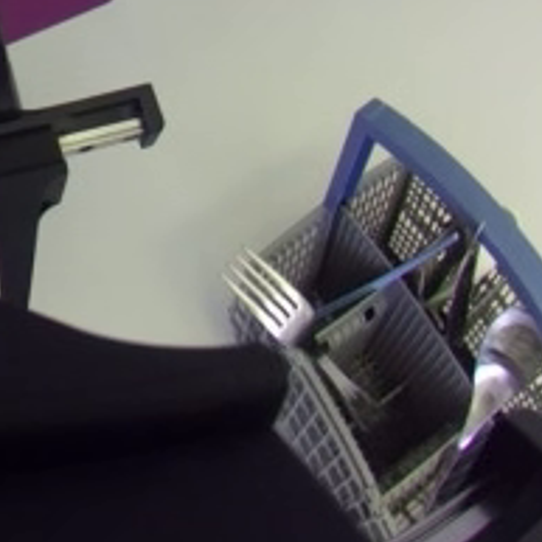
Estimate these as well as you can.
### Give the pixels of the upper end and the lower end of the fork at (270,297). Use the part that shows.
(234,260) and (304,335)

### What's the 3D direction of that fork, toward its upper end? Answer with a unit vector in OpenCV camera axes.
(-0.72, -0.69, 0.02)

